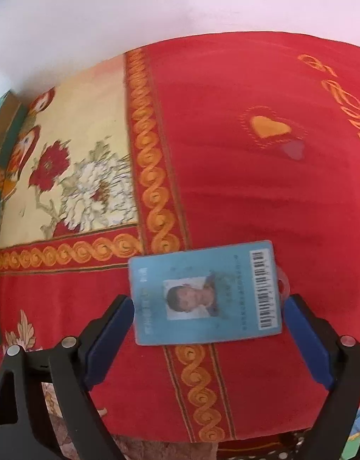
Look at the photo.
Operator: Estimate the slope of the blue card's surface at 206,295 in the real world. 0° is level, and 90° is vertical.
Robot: 1°
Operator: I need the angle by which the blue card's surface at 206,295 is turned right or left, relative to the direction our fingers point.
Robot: 6° left
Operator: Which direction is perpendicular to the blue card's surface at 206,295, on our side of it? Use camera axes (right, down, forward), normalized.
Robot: x=-0.22, y=-0.24, z=-0.95
